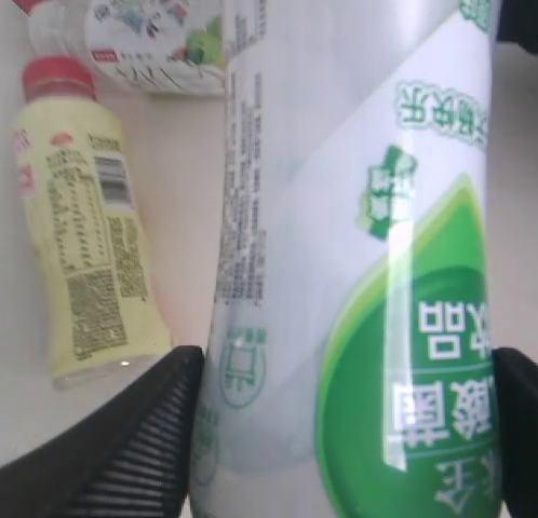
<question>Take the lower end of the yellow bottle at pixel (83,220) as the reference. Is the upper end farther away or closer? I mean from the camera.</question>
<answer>farther away</answer>
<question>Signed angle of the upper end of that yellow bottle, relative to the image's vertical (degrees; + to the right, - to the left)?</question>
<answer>-12</answer>
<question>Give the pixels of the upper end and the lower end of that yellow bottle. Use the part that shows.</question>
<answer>(48,56) and (116,373)</answer>
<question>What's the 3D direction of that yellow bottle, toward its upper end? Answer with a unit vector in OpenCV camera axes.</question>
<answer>x=-0.28, y=-0.93, z=0.25</answer>
